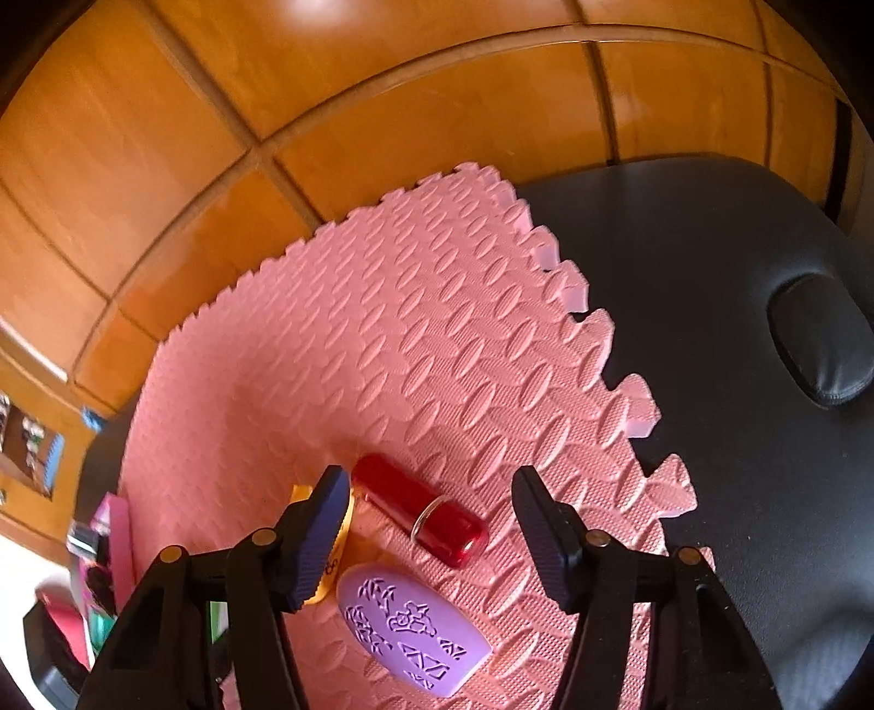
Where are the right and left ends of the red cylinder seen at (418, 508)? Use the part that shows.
(479, 555) and (359, 458)
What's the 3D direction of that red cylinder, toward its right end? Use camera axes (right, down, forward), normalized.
x=0.71, y=0.31, z=-0.63
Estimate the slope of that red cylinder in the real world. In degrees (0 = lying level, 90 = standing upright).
4°
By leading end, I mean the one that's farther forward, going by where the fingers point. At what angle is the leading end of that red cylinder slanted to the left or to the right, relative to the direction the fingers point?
45° left
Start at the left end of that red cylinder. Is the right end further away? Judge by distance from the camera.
No
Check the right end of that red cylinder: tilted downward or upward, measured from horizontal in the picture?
Down
